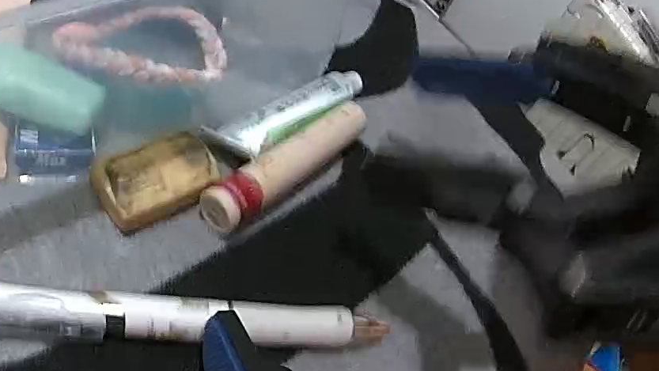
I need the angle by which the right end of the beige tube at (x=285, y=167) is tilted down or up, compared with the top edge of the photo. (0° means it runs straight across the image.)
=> Up by 35°.
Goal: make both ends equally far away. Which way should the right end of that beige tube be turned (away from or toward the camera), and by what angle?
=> Turn it toward the camera by 43°.
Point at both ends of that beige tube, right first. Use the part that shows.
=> (x=363, y=111) and (x=204, y=221)
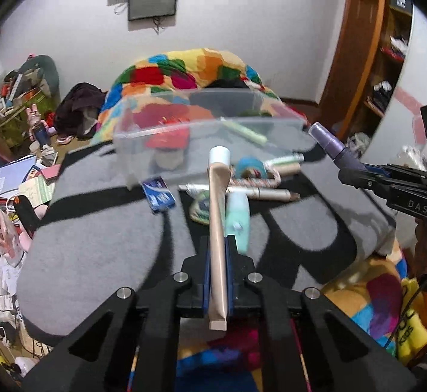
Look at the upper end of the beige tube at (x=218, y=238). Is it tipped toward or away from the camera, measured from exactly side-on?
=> Away from the camera.
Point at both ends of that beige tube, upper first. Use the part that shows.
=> (x=219, y=146) and (x=216, y=330)
